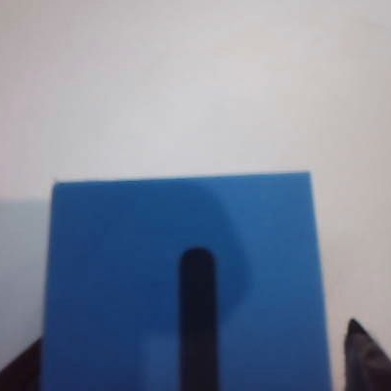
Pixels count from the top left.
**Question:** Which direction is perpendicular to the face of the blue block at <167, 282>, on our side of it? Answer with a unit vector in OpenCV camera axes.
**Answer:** (0.01, -0.23, -0.97)

